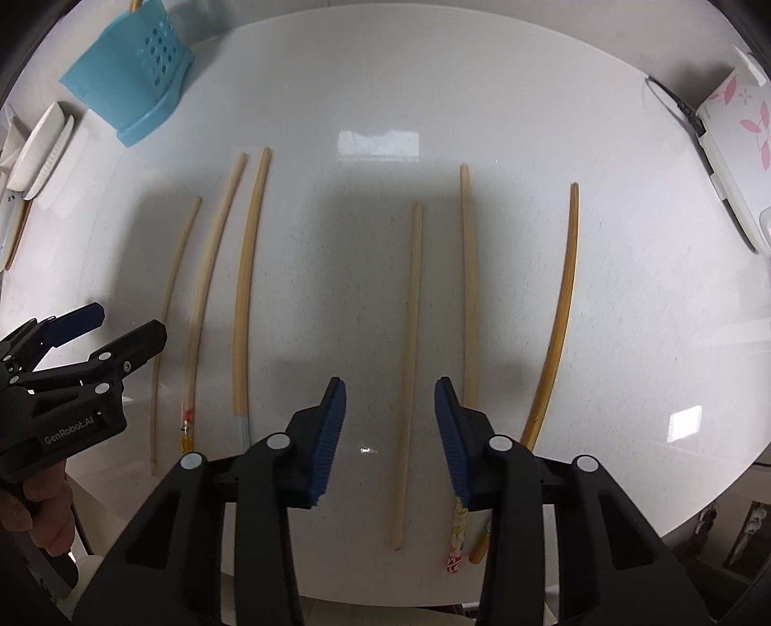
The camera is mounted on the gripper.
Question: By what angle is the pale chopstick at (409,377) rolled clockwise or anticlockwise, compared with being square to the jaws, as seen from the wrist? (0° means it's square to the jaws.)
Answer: 4 degrees clockwise

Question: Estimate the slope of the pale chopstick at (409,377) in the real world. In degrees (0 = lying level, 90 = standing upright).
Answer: 0 degrees

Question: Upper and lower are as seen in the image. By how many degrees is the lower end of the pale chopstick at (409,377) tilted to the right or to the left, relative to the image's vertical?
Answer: 4 degrees left

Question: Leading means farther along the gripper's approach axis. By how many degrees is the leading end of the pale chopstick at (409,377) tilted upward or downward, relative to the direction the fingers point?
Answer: 67 degrees up

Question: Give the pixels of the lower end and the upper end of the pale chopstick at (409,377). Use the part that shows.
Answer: (395,549) and (418,201)

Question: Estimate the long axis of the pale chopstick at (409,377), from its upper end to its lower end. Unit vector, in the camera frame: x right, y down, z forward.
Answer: (-0.07, 0.99, -0.15)

